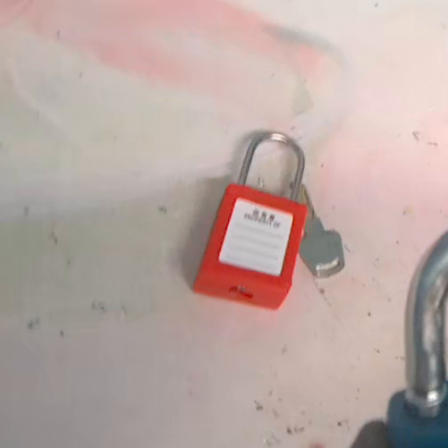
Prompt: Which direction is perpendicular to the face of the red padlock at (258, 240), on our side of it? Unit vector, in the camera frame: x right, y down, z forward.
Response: [0.19, -0.46, -0.87]

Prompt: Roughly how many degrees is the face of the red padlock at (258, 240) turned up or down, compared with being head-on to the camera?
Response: up by 27°

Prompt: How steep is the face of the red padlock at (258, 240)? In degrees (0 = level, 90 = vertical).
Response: 1°

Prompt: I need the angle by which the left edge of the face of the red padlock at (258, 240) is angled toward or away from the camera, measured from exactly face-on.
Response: toward the camera by 14°

